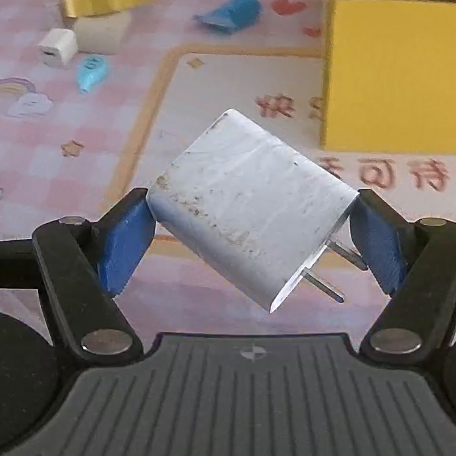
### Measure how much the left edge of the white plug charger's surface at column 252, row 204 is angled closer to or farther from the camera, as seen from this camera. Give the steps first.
Normal (right, down, forward): (-0.10, -0.26, -0.96)
Result: Farther from the camera by 3 degrees.

